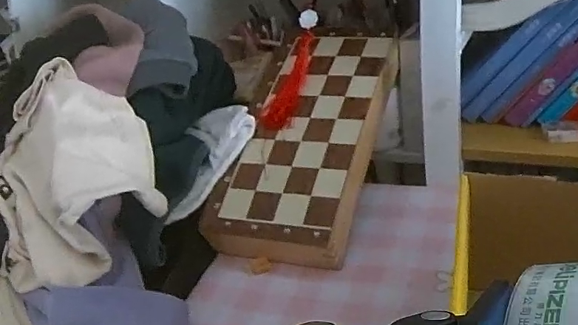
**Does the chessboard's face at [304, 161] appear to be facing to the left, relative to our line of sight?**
yes

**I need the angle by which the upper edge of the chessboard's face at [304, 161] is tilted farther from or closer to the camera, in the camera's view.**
farther from the camera by 39°

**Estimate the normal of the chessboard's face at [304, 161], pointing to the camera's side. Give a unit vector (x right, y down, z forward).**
[-0.31, -0.60, -0.74]

